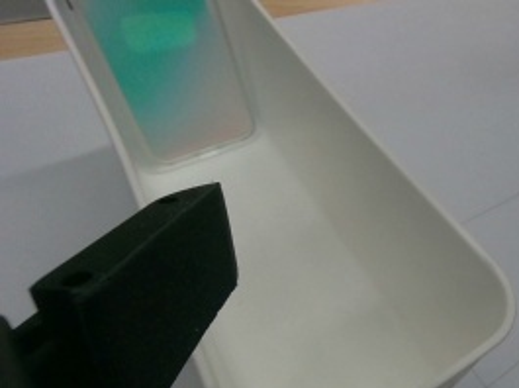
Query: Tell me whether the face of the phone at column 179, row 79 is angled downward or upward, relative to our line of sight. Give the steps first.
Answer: Normal (right, down, forward): [0.23, 0.40, -0.89]
Result: down
